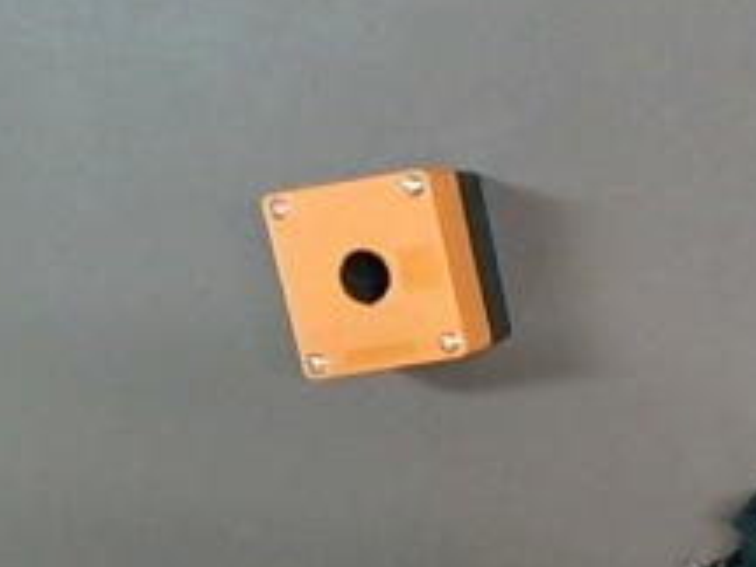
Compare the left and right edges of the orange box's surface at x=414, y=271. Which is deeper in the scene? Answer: the left edge
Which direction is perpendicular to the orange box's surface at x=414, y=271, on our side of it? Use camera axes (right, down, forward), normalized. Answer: [-0.38, 0.08, -0.92]
